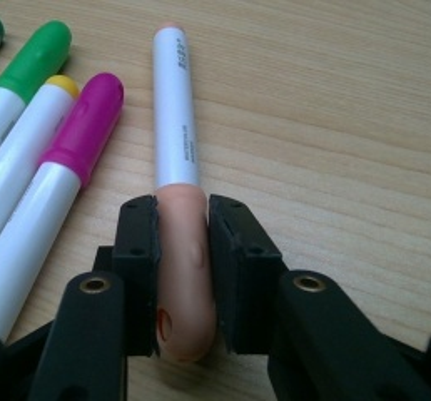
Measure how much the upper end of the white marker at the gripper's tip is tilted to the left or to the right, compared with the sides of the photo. 3 degrees to the left
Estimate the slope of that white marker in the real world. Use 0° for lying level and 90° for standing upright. 2 degrees
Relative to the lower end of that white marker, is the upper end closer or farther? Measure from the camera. Farther
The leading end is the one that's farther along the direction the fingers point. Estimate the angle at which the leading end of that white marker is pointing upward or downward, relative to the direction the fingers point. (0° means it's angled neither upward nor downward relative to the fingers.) 39 degrees upward
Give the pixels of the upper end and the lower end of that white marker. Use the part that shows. (169, 24) and (188, 360)
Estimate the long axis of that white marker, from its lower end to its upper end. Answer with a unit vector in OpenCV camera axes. (-0.10, -0.84, 0.54)
